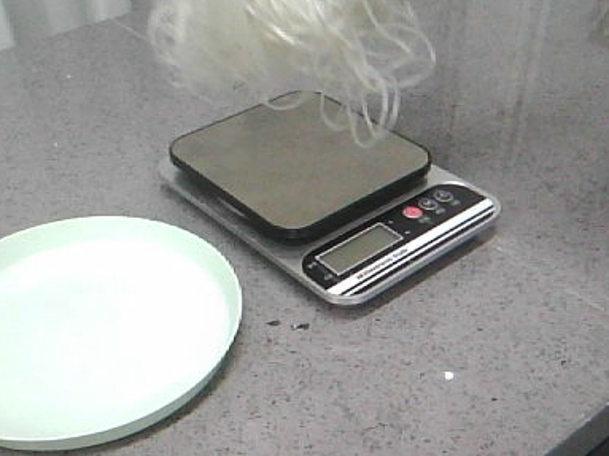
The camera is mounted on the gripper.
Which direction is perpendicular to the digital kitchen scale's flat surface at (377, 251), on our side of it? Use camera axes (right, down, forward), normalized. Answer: [0.06, -0.77, -0.64]
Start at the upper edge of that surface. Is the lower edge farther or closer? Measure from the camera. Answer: Closer
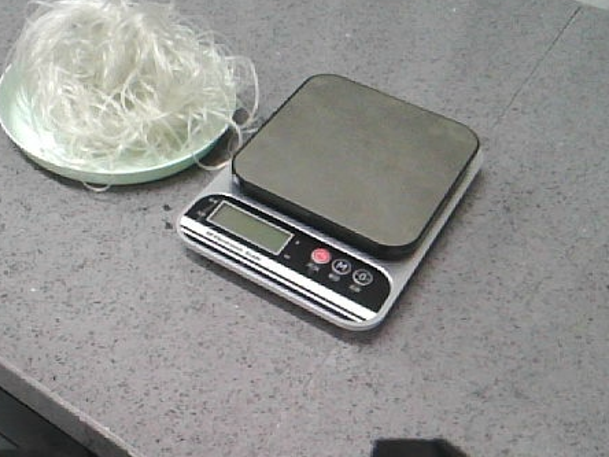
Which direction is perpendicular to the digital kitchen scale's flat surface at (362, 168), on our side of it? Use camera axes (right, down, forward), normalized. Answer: [0.15, -0.68, -0.72]
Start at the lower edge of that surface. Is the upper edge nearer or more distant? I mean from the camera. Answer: More distant
